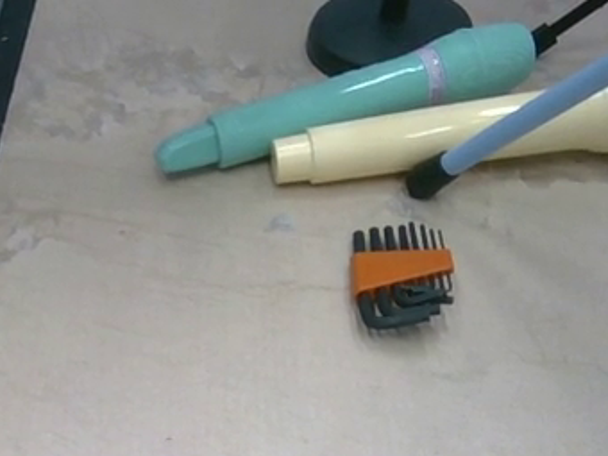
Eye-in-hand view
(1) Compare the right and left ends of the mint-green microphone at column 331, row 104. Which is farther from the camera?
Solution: right
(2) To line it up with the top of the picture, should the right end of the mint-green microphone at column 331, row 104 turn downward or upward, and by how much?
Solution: turn it 17° down
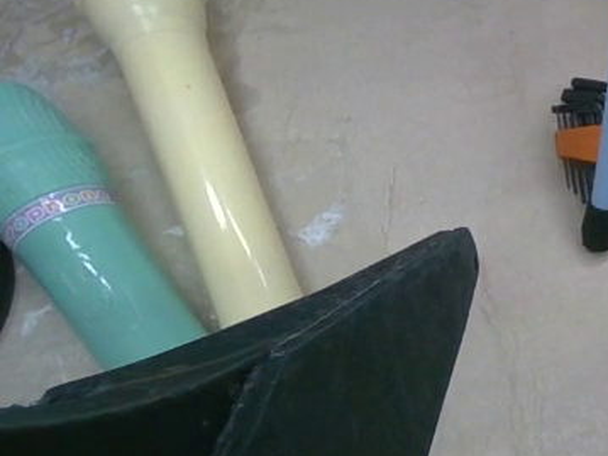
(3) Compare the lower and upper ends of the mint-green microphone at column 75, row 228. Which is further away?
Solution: upper
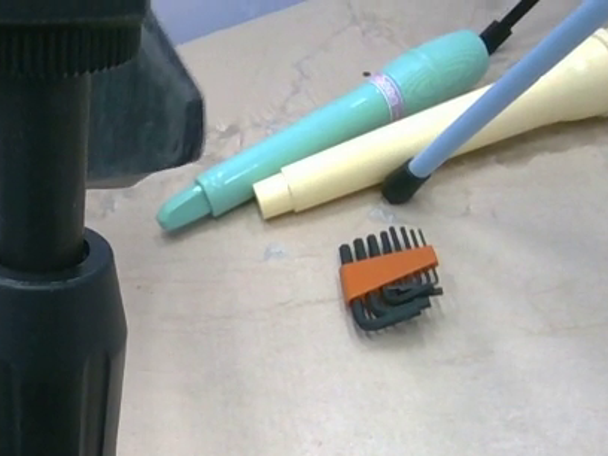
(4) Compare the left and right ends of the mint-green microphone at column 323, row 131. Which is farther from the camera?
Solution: right
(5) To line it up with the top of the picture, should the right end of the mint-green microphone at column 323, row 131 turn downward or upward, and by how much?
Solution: turn it 29° down
